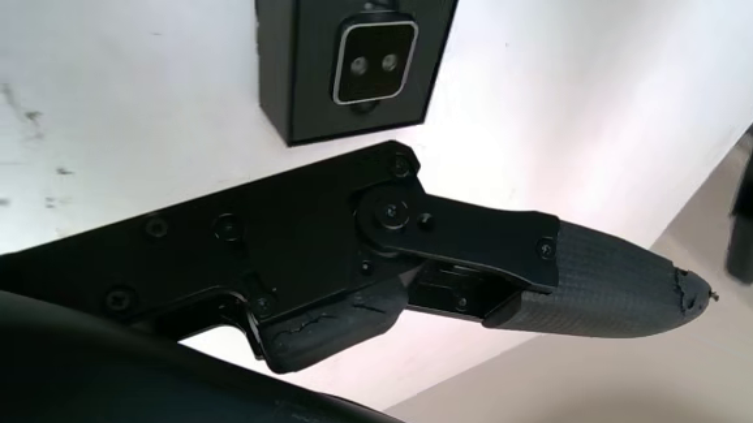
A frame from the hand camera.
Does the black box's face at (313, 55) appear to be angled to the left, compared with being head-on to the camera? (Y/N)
N
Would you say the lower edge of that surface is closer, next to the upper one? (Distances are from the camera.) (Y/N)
N
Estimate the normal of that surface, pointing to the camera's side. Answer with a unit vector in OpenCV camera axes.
(0.45, 0.66, -0.60)
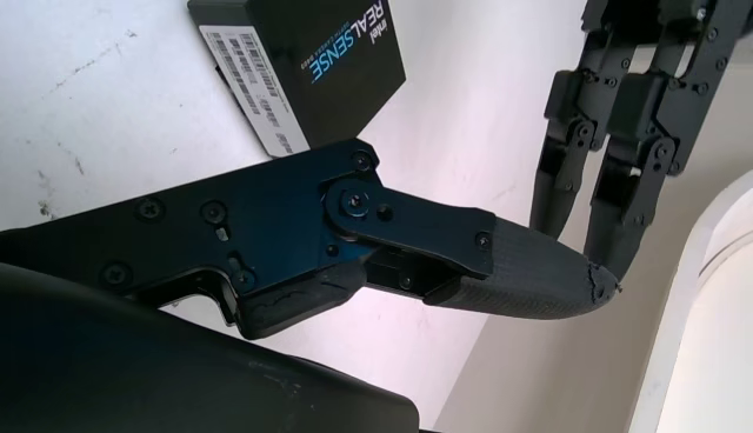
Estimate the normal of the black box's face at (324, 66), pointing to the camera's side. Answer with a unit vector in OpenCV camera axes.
(0.83, 0.24, -0.51)
